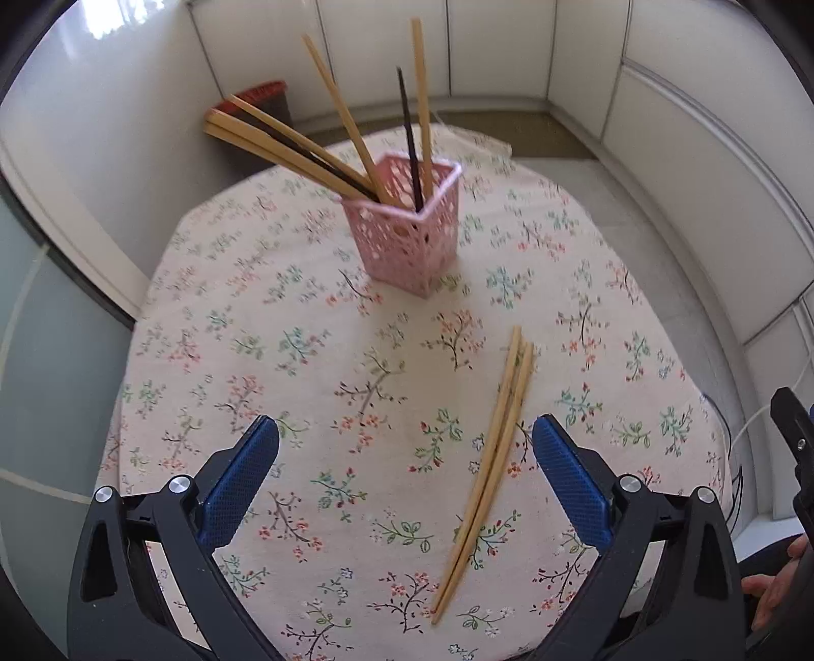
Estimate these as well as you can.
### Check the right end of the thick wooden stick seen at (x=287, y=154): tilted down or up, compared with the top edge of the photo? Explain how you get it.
Ends: right (x=364, y=203); left (x=208, y=112)
Result: Down.

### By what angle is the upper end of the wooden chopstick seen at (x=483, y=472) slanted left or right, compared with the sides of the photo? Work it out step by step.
Ends: upper (x=517, y=326); lower (x=432, y=610)
Result: 17° right.

